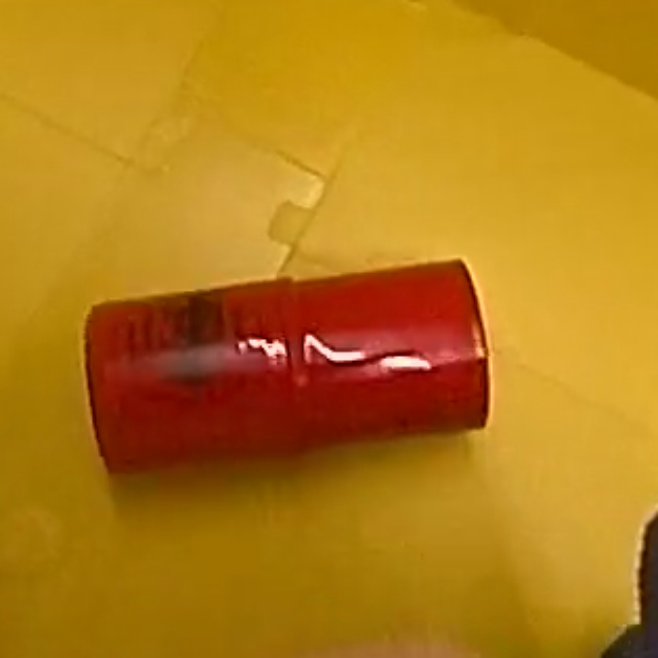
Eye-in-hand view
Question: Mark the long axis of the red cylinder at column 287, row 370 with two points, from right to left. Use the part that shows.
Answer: column 485, row 340 and column 88, row 397

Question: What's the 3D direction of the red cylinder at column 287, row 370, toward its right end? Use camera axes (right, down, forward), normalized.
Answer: (0.99, -0.14, 0.06)

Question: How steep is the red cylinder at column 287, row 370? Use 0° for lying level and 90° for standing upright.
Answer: 1 degree.

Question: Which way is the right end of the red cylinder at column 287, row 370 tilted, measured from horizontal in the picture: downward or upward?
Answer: Upward.

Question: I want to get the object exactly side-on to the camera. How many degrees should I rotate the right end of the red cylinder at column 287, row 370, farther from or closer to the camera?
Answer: Turn it closer to the camera by 1 degree.

